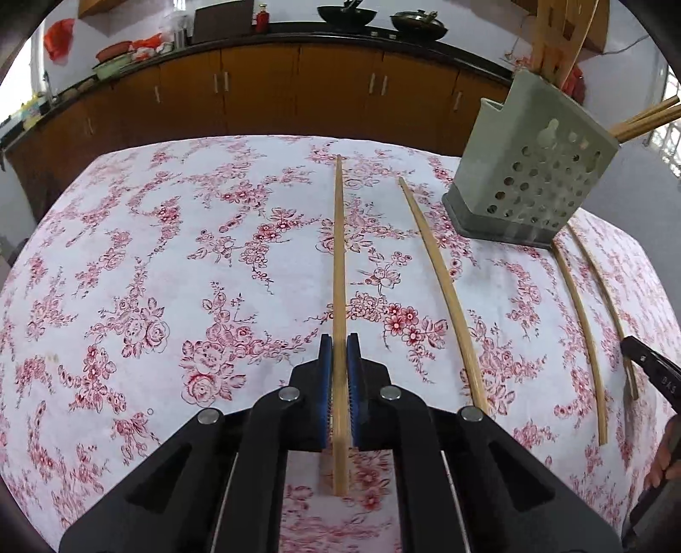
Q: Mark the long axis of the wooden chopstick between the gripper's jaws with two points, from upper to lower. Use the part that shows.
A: 338,155 and 341,495
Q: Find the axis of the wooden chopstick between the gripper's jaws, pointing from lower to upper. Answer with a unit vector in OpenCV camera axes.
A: (-0.01, -0.79, 0.62)
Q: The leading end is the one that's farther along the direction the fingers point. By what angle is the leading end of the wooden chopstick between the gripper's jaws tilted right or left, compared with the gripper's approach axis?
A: 0 degrees
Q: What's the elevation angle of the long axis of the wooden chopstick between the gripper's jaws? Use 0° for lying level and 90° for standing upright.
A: 1 degree
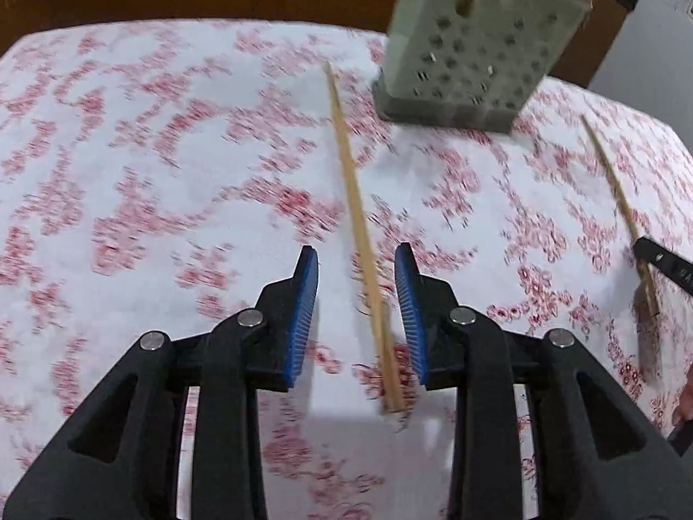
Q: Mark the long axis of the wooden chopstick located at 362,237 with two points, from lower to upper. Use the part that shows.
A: 398,411 and 326,61
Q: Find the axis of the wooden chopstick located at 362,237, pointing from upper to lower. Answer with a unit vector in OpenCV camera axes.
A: (0.15, 0.90, -0.41)
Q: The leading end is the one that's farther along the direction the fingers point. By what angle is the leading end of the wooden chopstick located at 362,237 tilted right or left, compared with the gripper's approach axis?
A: 12 degrees left
